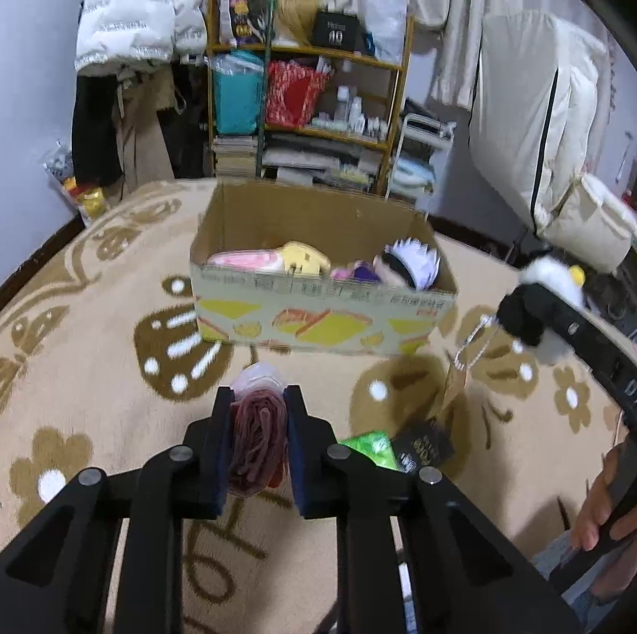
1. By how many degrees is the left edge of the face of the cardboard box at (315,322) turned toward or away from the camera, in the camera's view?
toward by 3 degrees
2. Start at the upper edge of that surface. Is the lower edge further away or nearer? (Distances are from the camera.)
further away
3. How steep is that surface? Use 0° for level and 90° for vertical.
87 degrees
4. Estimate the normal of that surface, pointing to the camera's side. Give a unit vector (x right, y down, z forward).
x=0.04, y=0.81, z=-0.59
